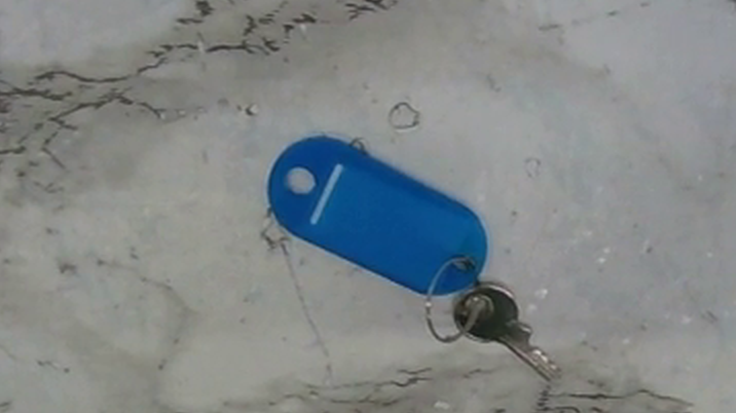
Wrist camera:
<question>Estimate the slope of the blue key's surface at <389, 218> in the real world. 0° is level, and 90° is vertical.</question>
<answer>1°.</answer>
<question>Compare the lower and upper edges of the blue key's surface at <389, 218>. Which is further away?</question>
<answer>Lower.</answer>
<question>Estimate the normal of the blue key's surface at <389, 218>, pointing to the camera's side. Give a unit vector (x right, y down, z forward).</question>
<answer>(-0.01, 0.31, -0.95)</answer>
